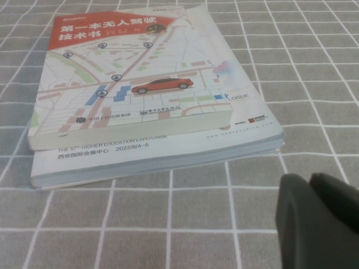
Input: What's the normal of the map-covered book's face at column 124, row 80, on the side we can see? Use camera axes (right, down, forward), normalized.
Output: x=-0.01, y=-0.74, z=-0.67
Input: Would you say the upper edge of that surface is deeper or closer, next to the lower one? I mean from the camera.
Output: deeper
